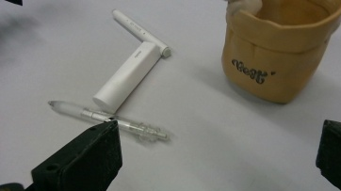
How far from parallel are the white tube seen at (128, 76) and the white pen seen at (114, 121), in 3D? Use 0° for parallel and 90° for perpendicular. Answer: 86 degrees
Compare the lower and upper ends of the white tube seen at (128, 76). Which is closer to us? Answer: lower
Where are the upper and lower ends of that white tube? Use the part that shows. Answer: (155, 44) and (100, 108)
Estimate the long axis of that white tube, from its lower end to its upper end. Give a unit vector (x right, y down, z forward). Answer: [0.49, -0.72, 0.48]
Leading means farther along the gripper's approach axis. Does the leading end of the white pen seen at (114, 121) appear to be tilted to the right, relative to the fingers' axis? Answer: no
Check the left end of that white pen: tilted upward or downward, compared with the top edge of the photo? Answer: up
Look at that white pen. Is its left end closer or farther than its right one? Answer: farther
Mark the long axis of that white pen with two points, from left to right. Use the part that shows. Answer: (48, 102) and (169, 137)
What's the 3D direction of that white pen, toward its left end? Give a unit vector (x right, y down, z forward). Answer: [-0.87, -0.19, 0.45]
